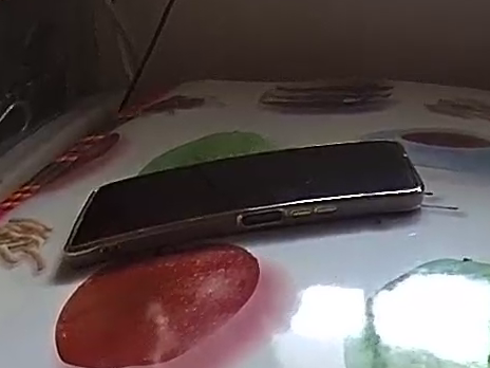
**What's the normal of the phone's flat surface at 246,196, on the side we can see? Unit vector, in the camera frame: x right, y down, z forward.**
(-0.12, -0.90, -0.42)

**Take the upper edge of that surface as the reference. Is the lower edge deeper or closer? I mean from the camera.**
Closer

